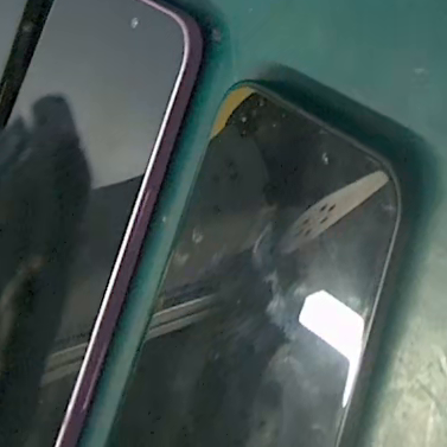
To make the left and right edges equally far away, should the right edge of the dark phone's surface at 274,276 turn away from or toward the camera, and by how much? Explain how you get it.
Normal (right, down, forward): (-0.63, 0.06, -0.77)
Result: turn it away from the camera by 36 degrees
